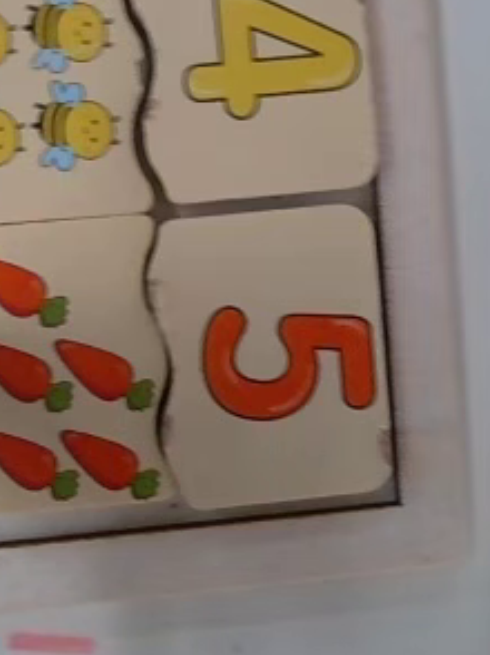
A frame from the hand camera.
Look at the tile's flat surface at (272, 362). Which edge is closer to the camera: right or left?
The left edge.
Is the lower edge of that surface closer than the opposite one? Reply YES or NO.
NO
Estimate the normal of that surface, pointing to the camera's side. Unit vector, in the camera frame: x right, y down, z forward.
(0.12, 0.12, -0.99)
